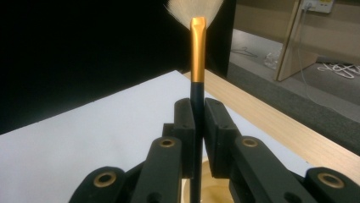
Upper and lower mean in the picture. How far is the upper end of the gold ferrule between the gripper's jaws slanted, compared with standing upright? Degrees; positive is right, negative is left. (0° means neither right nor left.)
0
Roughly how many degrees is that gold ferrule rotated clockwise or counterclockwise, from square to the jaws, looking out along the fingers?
Counterclockwise by 1°
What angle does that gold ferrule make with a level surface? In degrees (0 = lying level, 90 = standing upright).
57°
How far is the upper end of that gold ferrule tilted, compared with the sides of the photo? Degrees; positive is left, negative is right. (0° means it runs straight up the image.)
0
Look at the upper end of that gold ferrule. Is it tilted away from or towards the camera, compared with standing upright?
Away from the camera
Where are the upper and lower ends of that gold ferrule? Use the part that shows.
(198, 17) and (198, 81)
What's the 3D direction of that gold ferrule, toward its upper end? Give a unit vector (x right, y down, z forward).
[-0.01, -1.00, -0.10]
